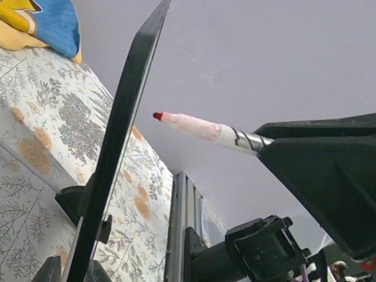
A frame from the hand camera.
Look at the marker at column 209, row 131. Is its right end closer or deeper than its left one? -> deeper
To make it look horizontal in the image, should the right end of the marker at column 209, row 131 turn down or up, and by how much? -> turn it 18° up
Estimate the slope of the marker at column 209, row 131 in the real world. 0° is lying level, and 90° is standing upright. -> 33°
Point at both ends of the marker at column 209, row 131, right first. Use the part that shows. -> column 268, row 150 and column 153, row 113
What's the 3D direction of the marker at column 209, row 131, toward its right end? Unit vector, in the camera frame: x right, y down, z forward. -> x=0.92, y=0.31, z=0.24
